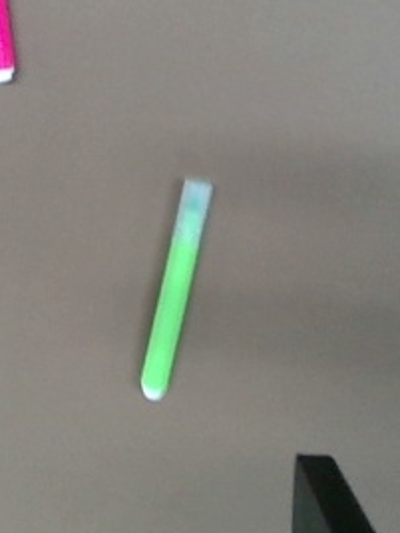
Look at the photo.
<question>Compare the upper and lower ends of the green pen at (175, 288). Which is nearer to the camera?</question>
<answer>upper</answer>
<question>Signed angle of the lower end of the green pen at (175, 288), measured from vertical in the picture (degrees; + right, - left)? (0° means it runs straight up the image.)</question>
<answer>-13</answer>
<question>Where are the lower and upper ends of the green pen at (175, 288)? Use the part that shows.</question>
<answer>(149, 400) and (200, 180)</answer>
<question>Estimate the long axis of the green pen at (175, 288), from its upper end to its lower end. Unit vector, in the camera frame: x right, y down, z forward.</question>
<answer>[-0.22, 0.93, 0.30]</answer>
